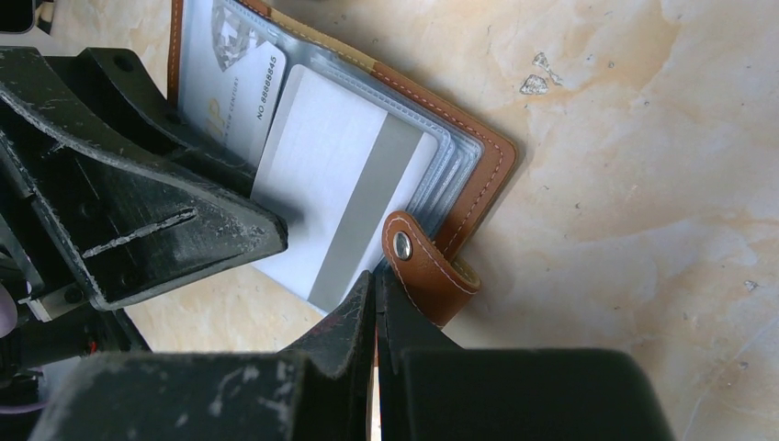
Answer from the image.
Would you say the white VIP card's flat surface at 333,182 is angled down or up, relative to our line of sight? down
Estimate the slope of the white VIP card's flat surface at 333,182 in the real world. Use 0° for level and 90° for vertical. 20 degrees
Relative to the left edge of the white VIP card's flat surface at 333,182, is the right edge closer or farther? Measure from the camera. closer
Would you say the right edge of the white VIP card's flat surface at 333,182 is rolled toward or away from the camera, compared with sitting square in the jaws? toward the camera
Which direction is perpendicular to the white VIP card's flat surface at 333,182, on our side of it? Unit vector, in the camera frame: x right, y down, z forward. x=-0.40, y=0.28, z=-0.87
